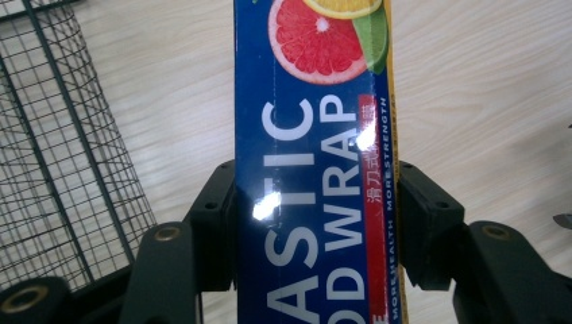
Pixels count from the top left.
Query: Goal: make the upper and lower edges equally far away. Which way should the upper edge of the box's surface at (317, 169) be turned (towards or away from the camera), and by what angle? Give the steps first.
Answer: Normal (right, down, forward): (-0.08, -0.10, -0.99)
Result: turn it towards the camera by 4 deg
